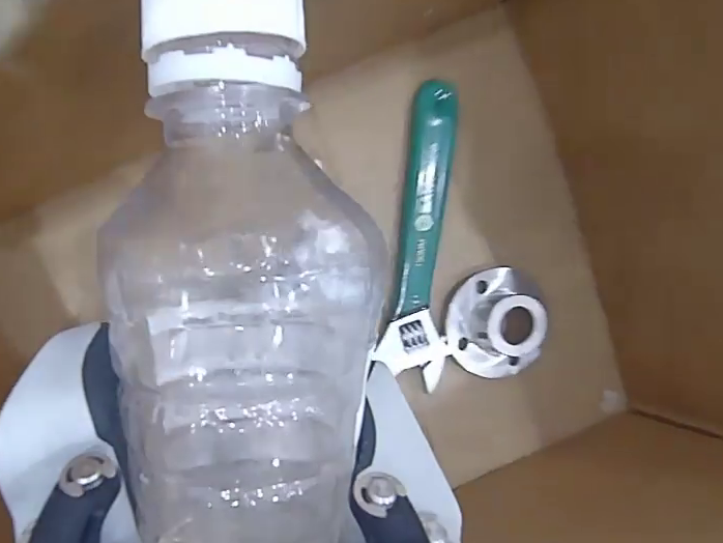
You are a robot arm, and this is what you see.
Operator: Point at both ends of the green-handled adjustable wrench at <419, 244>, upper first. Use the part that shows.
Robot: <436, 80> and <404, 388>
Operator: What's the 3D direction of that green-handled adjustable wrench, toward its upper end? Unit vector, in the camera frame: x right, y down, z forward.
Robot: x=0.07, y=-0.99, z=0.07
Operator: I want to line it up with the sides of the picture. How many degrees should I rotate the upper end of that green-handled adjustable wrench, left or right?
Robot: Turn it 6° left.
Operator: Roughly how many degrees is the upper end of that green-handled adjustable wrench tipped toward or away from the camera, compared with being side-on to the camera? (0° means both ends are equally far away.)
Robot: 8° away from the camera.
